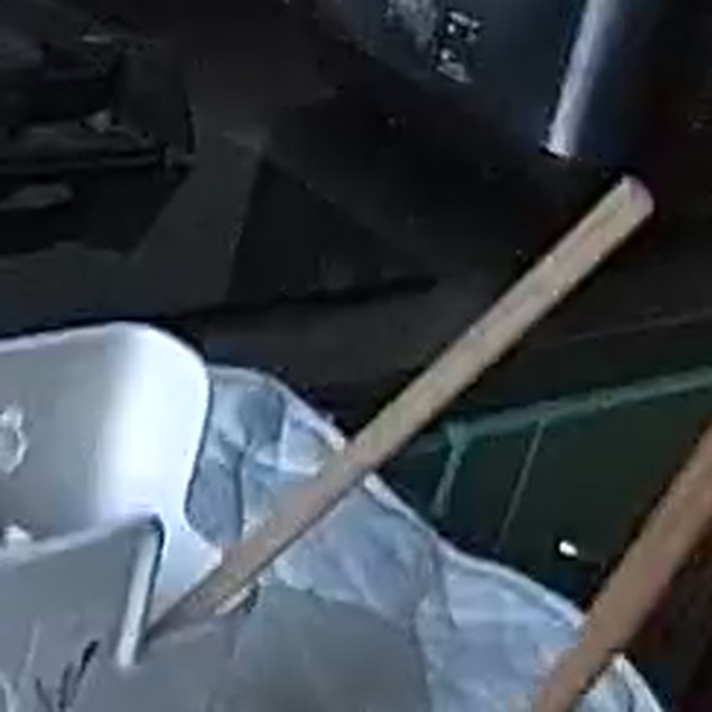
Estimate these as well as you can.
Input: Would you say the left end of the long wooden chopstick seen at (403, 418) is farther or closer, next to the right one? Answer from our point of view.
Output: farther
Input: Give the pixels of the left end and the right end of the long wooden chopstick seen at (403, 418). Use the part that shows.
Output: (152, 643) and (647, 189)
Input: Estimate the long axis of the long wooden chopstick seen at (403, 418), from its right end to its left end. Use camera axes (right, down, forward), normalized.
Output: (-0.59, 0.57, 0.57)
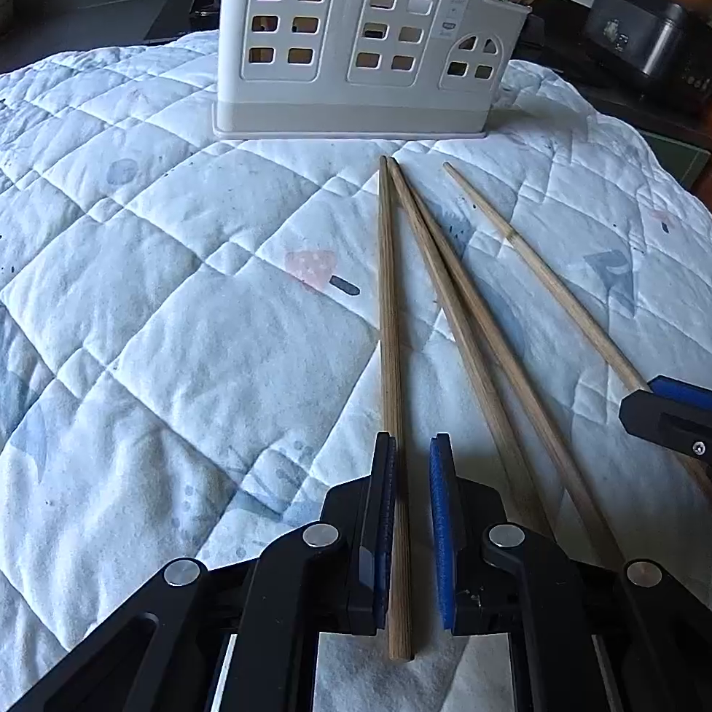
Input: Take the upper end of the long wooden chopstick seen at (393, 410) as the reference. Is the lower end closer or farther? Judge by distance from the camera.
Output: closer
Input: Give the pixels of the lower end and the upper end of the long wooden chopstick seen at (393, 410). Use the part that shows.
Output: (409, 660) and (382, 157)
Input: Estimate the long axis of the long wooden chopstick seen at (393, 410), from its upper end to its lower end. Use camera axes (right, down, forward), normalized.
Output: (-0.01, 0.80, -0.60)
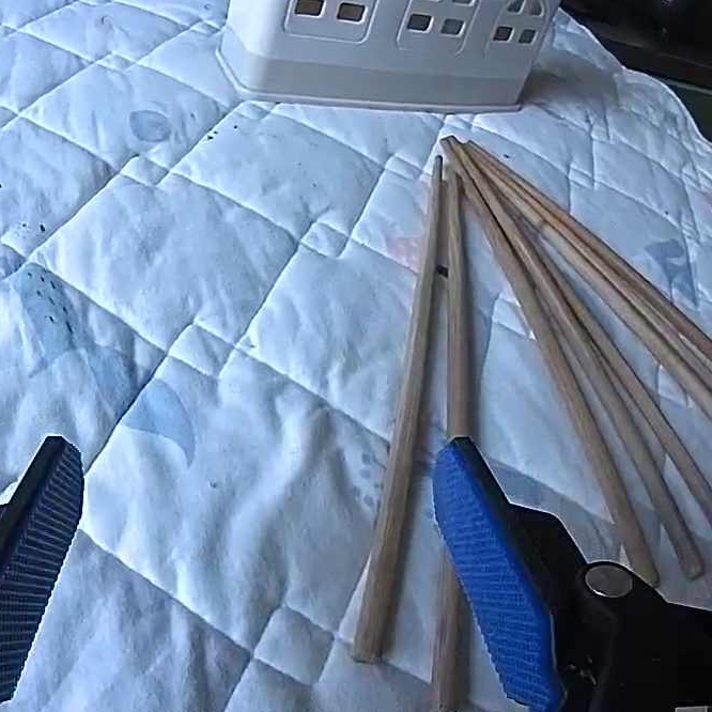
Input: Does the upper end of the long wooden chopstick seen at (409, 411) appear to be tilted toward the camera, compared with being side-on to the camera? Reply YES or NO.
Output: NO
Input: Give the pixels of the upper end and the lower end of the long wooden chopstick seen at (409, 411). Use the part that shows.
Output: (437, 157) and (363, 661)
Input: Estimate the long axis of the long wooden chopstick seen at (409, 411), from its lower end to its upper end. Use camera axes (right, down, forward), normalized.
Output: (0.16, -0.72, 0.67)
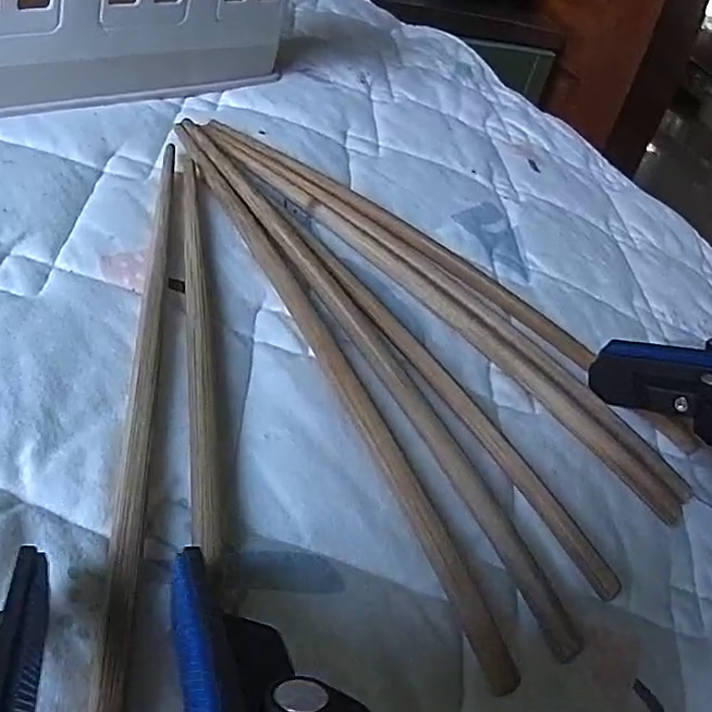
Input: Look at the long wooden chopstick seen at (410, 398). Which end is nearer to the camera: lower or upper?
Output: lower
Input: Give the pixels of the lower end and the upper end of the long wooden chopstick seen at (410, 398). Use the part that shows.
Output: (575, 657) and (214, 157)
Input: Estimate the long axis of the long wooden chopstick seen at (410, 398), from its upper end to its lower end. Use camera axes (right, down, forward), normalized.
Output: (0.53, 0.71, -0.46)
